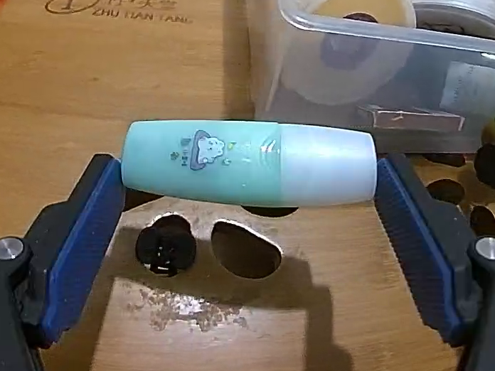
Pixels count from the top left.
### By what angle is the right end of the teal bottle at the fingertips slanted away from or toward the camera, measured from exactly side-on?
Toward the camera by 3°.

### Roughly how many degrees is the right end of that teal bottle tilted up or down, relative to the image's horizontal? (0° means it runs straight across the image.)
Down by 5°.

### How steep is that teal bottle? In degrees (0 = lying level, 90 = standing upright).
10°.

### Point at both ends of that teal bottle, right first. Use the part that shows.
(375, 174) and (121, 150)

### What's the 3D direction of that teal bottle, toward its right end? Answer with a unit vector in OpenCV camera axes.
x=0.99, y=0.10, z=-0.04

